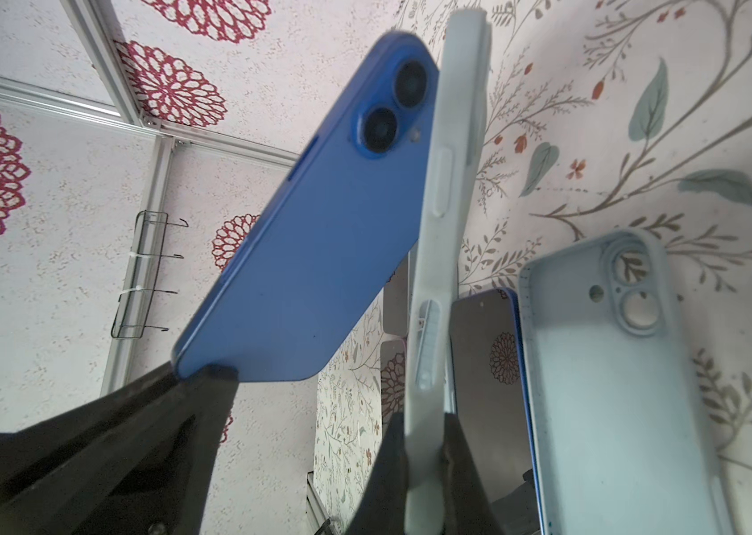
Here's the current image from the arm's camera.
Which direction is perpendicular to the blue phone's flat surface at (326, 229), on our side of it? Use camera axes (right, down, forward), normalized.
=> x=0.45, y=0.61, z=-0.65
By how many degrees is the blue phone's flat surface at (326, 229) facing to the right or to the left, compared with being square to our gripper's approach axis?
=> To the right by 35°.
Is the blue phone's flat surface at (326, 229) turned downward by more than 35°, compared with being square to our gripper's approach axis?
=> No.
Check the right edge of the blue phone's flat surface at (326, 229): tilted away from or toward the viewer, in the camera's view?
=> Away from the viewer.
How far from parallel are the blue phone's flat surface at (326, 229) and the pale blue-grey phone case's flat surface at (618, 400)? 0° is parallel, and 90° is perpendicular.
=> 75°.
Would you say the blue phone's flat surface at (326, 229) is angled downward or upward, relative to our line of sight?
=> Downward.
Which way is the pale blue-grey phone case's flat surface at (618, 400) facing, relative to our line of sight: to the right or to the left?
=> To the left.
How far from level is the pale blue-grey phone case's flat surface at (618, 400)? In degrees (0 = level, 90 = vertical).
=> 0°.
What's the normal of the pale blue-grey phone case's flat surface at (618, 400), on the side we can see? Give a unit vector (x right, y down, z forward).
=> x=-0.94, y=-0.09, z=-0.34
